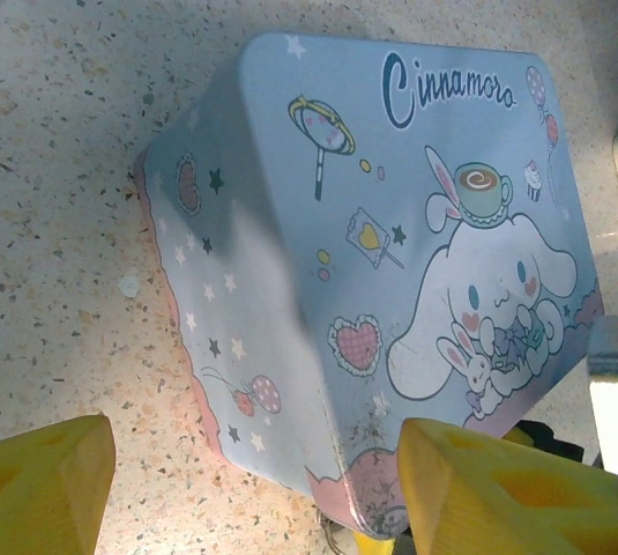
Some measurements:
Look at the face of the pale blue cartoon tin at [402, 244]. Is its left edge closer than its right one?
yes
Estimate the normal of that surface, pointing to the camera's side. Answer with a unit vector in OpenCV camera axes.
(0.64, -0.11, -0.76)
